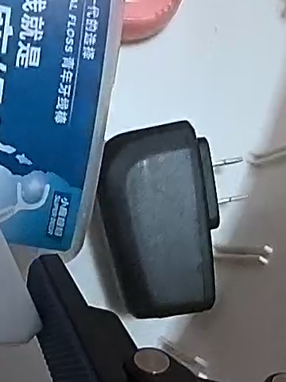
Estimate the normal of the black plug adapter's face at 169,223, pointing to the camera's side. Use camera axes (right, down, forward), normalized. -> x=0.20, y=-0.08, z=-0.98
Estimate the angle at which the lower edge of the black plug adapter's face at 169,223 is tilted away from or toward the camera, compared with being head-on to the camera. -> Toward the camera by 1°
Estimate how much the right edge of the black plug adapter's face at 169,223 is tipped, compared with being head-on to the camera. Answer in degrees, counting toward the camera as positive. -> -15
